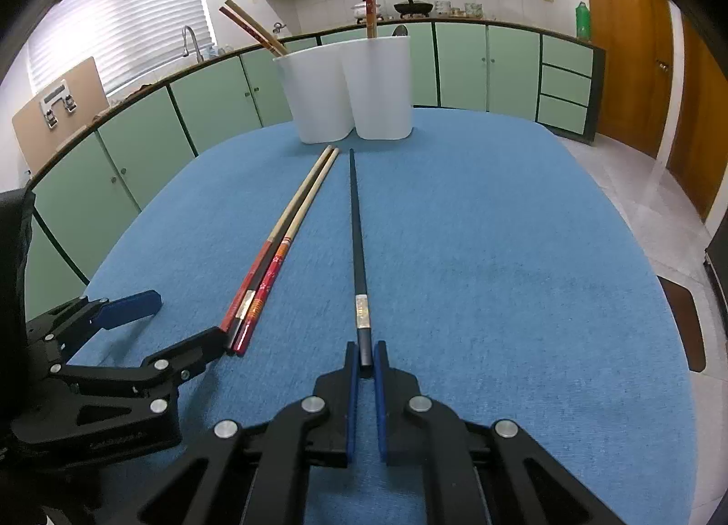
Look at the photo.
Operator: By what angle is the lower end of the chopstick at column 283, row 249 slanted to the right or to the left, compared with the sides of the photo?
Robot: To the left by 26°.
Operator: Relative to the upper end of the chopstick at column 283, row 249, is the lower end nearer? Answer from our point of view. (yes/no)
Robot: Yes.
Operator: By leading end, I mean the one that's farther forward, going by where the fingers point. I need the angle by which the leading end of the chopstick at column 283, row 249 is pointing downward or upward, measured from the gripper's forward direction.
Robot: Upward by 38°.
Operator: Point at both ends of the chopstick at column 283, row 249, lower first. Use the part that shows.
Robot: column 237, row 354 and column 338, row 148
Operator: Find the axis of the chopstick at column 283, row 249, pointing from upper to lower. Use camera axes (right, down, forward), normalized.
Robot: [-0.17, 0.73, -0.66]
